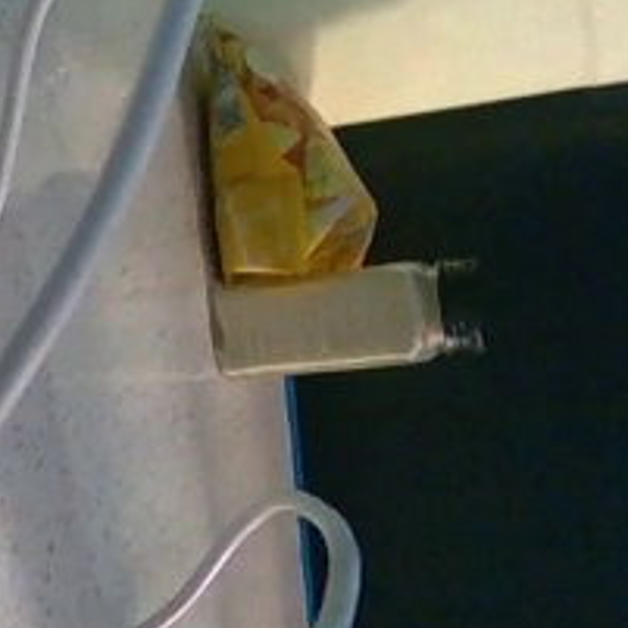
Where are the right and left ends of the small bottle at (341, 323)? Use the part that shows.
(479, 305) and (214, 339)
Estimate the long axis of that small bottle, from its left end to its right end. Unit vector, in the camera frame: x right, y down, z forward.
[0.97, -0.13, -0.21]
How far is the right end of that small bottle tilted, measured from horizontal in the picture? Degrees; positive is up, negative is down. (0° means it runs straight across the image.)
7
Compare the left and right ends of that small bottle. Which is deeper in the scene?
The left end
